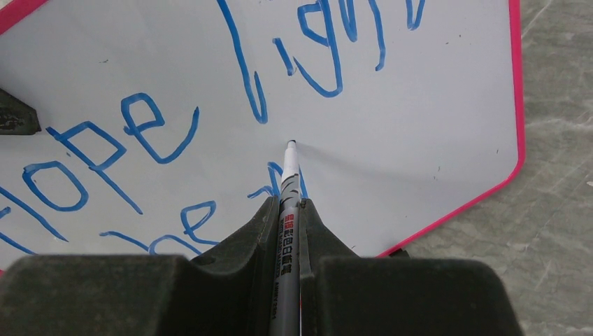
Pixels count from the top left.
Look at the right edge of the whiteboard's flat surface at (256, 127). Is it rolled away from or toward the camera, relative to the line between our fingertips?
away

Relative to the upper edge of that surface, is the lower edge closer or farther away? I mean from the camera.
farther away

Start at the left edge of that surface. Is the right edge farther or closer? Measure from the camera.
farther

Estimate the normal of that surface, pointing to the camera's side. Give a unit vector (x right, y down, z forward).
[0.24, 0.55, -0.80]

